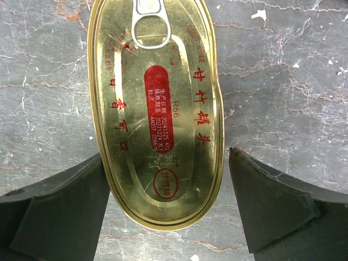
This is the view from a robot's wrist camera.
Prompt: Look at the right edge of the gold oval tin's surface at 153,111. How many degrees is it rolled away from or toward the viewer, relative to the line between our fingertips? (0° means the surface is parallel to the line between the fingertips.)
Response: away by 1°

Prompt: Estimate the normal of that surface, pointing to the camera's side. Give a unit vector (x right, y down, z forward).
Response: x=0.02, y=0.15, z=-0.99

